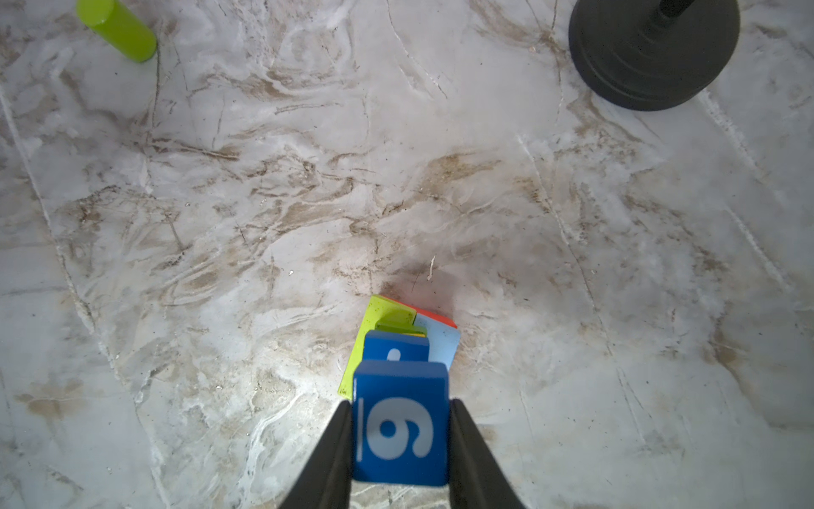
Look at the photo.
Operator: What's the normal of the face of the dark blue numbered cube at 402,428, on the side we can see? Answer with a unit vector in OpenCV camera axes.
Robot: (-0.02, -0.16, -0.99)
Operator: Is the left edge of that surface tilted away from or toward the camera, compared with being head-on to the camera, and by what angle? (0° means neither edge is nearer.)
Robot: Away by 2°.
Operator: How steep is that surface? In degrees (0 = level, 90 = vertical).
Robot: 5°.
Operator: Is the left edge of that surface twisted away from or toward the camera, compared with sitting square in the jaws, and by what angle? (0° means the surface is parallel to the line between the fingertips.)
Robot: Away by 3°.
